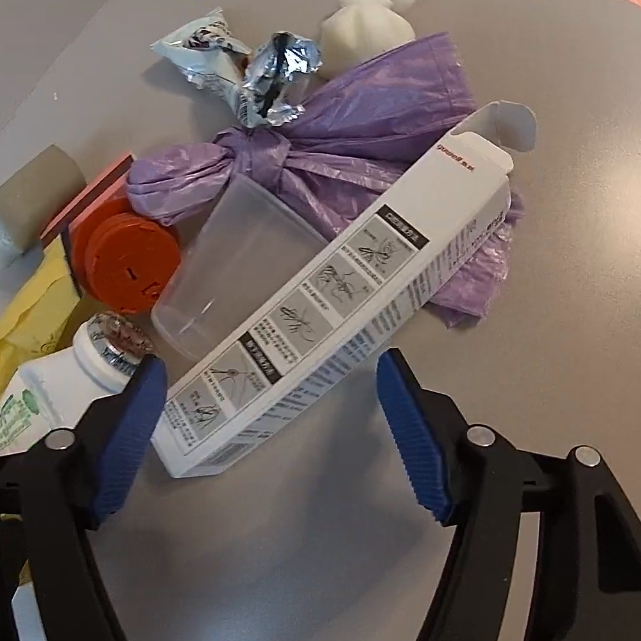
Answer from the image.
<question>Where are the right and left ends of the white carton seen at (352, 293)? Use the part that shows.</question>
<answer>(527, 108) and (160, 462)</answer>
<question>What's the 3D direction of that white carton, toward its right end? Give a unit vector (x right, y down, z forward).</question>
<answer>x=0.73, y=-0.68, z=-0.05</answer>
